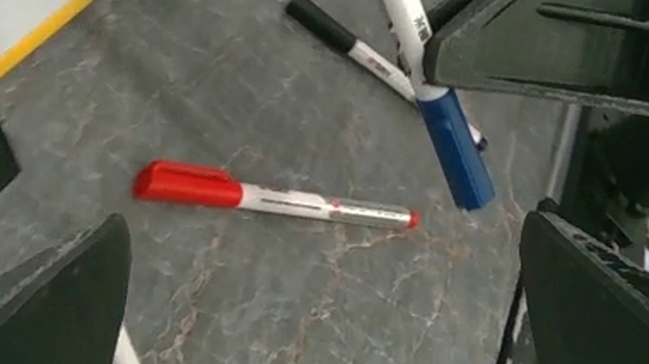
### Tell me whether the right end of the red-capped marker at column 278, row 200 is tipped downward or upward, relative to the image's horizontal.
downward

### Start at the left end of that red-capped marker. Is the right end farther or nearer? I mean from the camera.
farther

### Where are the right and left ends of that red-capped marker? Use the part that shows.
column 418, row 223 and column 135, row 176

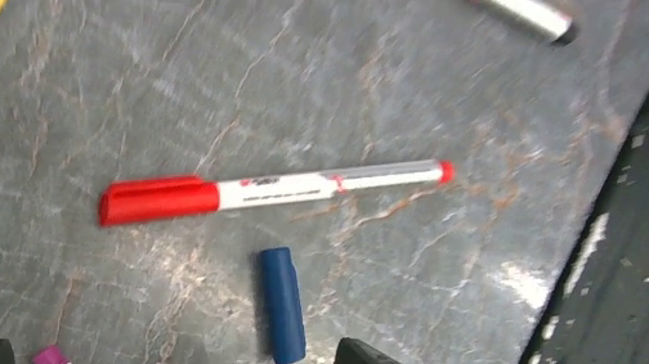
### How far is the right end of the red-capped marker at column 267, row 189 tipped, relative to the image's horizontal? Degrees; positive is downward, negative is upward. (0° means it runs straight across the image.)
-7

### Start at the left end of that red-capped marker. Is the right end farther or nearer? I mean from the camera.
farther

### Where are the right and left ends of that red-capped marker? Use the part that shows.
column 453, row 168 and column 98, row 209

